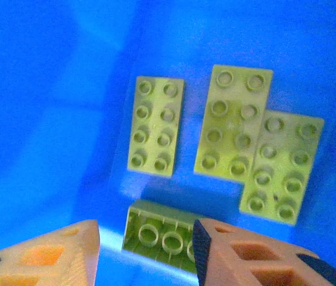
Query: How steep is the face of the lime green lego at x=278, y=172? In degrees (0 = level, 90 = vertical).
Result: 2 degrees.
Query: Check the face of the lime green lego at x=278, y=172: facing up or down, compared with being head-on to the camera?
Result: Down.
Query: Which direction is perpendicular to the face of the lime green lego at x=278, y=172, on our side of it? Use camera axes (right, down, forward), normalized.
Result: x=-0.21, y=0.07, z=-0.97
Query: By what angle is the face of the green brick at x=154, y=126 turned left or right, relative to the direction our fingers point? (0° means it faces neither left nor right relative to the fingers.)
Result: 16 degrees left.
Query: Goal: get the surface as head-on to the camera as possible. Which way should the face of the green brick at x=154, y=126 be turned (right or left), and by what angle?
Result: Turn it 13 degrees right.
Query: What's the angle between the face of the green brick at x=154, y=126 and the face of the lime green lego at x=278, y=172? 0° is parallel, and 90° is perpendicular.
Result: 3 degrees.
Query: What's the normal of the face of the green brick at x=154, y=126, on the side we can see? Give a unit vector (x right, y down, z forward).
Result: x=-0.17, y=0.06, z=-0.98
